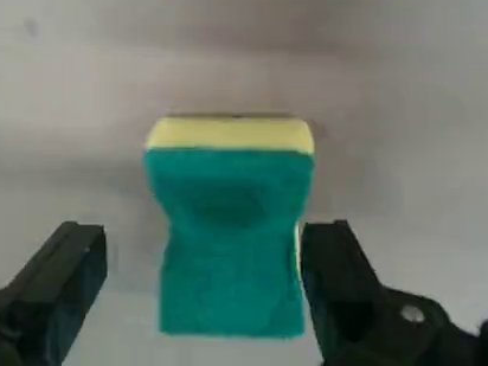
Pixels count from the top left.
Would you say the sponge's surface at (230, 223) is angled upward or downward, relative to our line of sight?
Down.

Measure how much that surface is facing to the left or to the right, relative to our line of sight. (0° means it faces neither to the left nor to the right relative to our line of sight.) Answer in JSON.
{"direction": "left", "degrees": 5}

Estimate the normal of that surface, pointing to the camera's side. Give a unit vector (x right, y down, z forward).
(-0.05, 0.56, -0.83)

